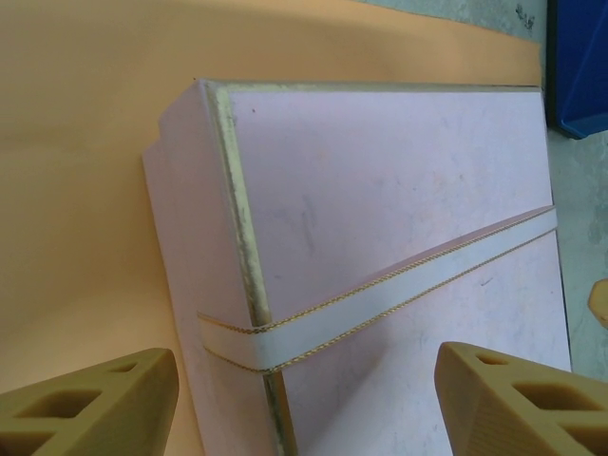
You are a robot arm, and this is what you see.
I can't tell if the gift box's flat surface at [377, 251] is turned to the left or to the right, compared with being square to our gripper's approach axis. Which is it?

to the right

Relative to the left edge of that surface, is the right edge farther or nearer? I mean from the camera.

farther

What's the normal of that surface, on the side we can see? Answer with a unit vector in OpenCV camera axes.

[0.58, -0.01, -0.82]

